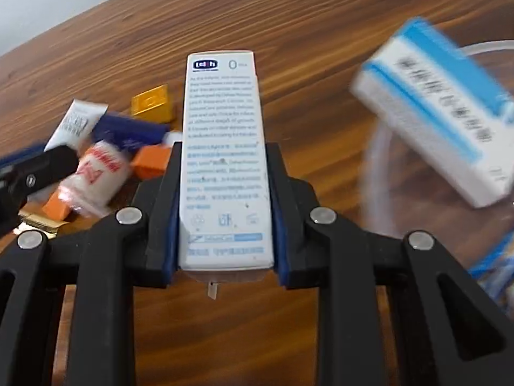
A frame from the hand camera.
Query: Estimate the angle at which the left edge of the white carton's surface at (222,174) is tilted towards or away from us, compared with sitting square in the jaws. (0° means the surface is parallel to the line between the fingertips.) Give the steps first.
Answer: Normal (right, down, forward): x=0.05, y=-0.36, z=-0.93
Line between the fingertips: x=0.99, y=-0.02, z=0.10
Result: Away by 2 deg.
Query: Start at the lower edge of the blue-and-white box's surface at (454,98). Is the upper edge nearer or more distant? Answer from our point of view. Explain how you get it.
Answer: Normal (right, down, forward): x=0.03, y=-0.24, z=-0.97
Result: More distant.
